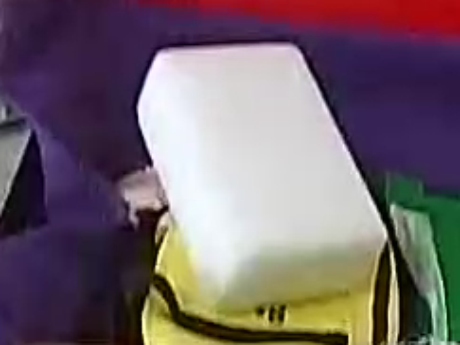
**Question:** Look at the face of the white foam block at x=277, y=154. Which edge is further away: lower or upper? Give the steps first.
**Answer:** Normal (right, down, forward): (0.18, -0.62, -0.77)
Result: Upper.

